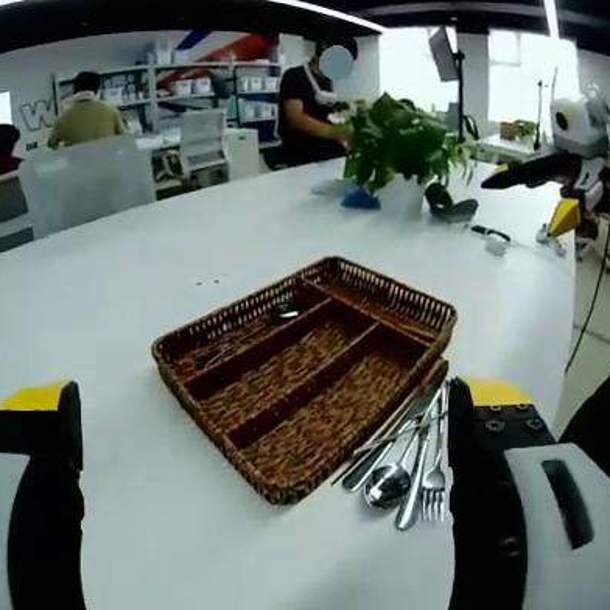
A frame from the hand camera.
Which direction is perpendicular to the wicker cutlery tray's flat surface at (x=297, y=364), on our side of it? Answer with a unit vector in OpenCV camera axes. [0.03, -0.80, -0.60]
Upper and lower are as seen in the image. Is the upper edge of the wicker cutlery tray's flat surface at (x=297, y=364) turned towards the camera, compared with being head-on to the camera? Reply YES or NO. NO
